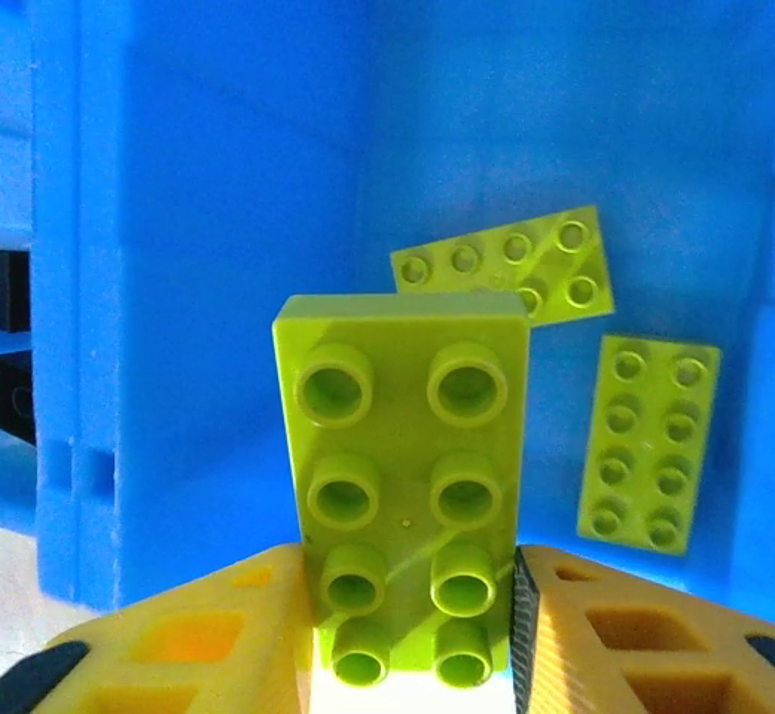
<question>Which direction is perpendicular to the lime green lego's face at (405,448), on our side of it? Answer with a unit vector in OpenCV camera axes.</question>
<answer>(-0.07, 0.37, -0.93)</answer>
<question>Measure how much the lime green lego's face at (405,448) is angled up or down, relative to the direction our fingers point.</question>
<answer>5 deg up</answer>
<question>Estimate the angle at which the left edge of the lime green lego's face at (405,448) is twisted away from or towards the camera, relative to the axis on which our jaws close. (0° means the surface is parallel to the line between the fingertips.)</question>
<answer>2 deg away</answer>
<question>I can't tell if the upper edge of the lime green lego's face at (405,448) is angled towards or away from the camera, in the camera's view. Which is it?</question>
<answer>towards</answer>
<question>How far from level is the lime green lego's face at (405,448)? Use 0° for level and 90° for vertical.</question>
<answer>20 deg</answer>
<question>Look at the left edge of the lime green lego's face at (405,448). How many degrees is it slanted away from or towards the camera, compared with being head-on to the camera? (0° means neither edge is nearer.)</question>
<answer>3 deg away</answer>
